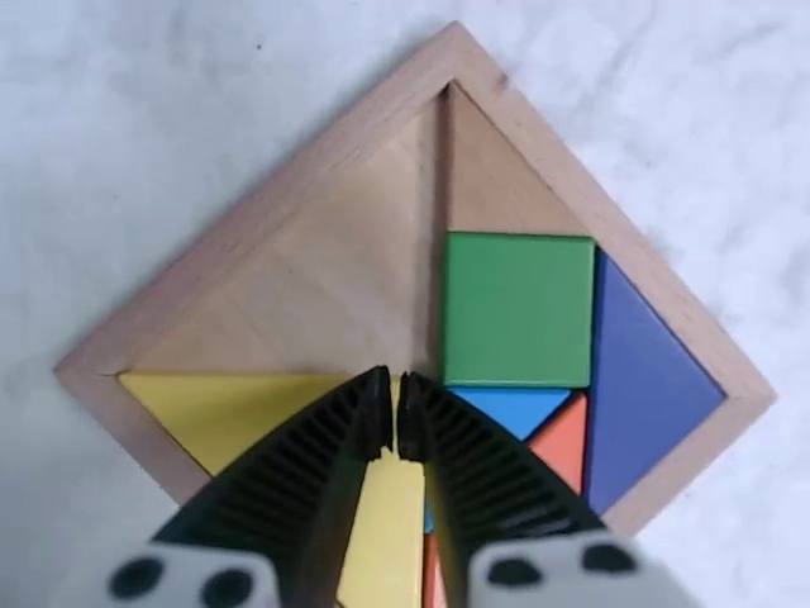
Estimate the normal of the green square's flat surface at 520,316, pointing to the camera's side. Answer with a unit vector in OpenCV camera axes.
x=0.10, y=0.00, z=-1.00
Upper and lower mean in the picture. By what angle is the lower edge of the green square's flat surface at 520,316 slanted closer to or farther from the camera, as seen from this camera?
1 degree farther from the camera.
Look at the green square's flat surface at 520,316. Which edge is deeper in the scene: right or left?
The right edge.
